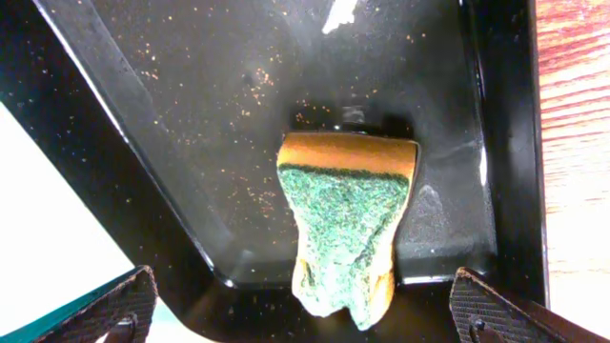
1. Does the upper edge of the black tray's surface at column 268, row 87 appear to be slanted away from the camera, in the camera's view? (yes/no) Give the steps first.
Normal (right, down, forward): [-0.24, 0.50, -0.83]
Result: No
